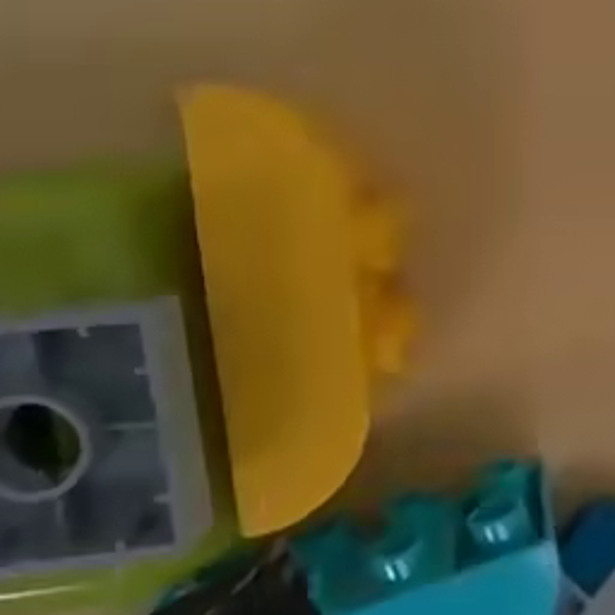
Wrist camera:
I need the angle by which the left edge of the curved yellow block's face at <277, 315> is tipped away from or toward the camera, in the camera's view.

away by 6 deg

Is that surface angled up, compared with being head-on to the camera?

no

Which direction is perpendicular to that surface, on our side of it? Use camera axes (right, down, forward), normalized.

(-0.08, 0.19, -0.98)

